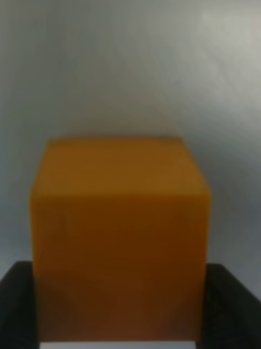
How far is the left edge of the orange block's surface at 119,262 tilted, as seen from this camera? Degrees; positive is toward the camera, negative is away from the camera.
4
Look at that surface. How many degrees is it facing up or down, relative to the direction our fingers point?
Up by 7 deg.
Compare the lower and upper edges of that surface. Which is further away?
Lower.
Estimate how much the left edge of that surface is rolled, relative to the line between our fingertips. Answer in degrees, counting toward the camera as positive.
2
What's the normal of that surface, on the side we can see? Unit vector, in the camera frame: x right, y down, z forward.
(0.09, 0.29, -0.95)
